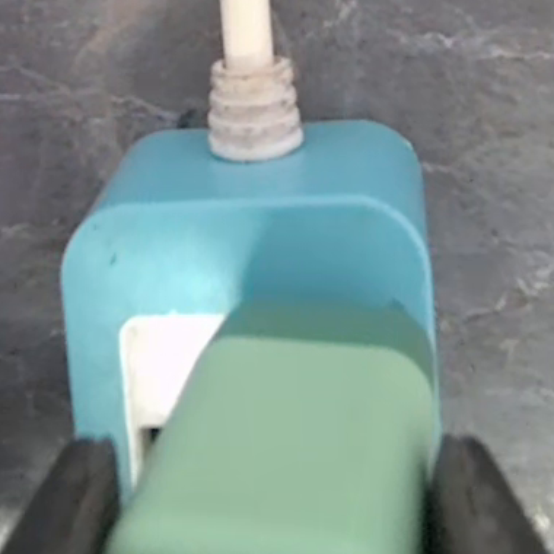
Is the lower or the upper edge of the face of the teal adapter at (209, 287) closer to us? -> The upper edge.
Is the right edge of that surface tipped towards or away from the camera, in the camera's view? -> Towards.
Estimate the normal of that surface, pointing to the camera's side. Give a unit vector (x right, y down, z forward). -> x=-0.10, y=0.40, z=-0.91
